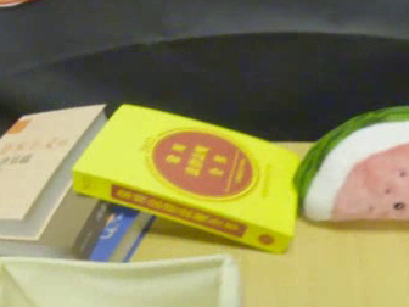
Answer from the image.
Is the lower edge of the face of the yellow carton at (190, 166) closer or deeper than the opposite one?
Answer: closer
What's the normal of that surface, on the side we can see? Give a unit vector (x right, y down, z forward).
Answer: [0.22, -0.76, -0.61]
